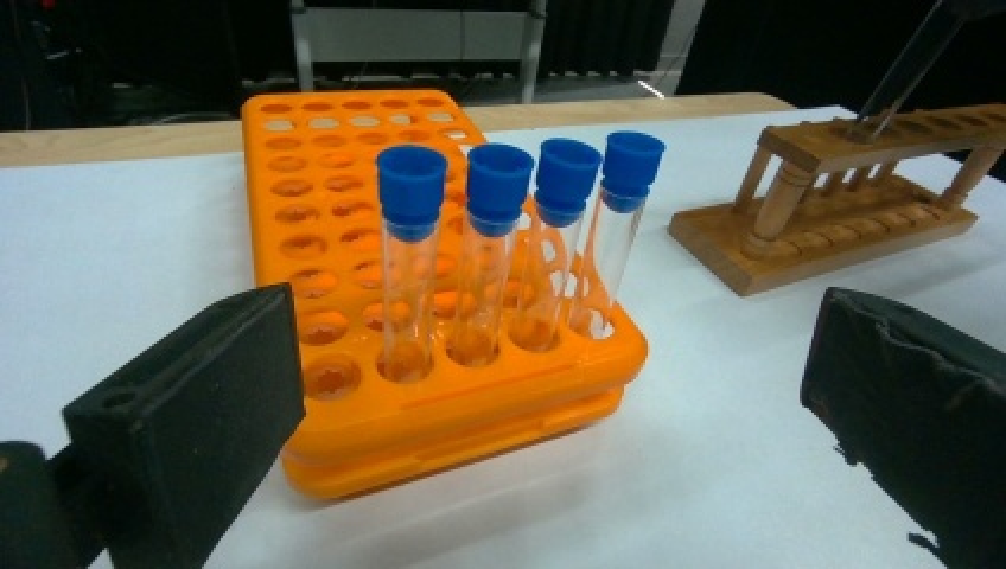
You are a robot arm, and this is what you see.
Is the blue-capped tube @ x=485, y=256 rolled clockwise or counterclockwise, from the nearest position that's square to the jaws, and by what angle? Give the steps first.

Ends: lower x=469, y=366; upper x=503, y=144
Axis, upper to lower (right, down, forward): [-0.14, 0.70, 0.70]
Fingers: [0.00, -0.32, 0.95]
Result: 9° clockwise

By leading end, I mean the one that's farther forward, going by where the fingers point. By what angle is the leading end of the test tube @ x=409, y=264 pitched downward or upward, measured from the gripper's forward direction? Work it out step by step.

Ends: lower x=403, y=380; upper x=416, y=146
Axis, upper to lower (right, down, forward): [-0.16, 0.73, 0.67]
Fingers: [0.00, -0.32, 0.95]
Result: 66° downward

